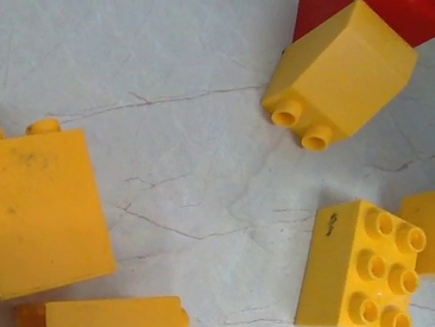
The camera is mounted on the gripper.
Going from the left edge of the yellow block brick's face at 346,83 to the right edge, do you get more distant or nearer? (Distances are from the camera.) More distant
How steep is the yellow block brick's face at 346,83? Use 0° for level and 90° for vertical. 45°
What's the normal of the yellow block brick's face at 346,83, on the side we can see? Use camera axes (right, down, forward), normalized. [0.20, 0.35, -0.92]
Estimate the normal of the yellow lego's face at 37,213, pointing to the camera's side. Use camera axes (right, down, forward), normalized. [0.60, -0.27, -0.75]
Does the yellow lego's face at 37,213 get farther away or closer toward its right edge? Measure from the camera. Farther away
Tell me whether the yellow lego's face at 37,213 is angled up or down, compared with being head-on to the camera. Up
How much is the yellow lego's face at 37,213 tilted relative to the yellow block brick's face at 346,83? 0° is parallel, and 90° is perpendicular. 45°
